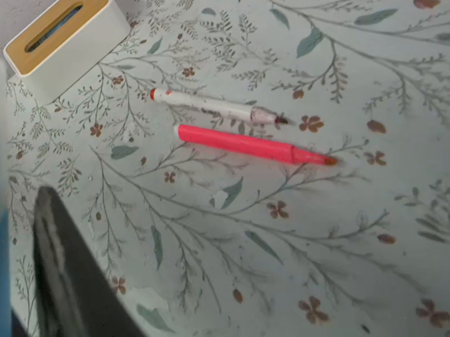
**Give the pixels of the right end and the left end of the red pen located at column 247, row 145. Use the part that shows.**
column 337, row 163 and column 175, row 131

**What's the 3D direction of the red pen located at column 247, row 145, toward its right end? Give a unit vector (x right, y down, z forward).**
[0.91, 0.14, -0.40]

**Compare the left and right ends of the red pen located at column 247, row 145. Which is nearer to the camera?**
the right end

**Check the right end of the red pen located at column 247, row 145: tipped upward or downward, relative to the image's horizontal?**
downward

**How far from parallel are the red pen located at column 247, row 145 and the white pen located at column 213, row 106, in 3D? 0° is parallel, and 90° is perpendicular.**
4 degrees

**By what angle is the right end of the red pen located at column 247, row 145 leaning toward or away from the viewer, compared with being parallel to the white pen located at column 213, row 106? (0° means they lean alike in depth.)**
0 degrees

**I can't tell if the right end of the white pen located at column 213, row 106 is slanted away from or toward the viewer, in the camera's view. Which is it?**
toward the viewer

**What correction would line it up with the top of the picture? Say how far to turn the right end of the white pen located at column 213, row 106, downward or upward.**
turn it upward by 12 degrees

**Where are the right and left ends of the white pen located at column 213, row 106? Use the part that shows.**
column 288, row 121 and column 149, row 93

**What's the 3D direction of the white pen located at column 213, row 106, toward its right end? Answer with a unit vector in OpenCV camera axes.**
[0.89, 0.21, -0.40]

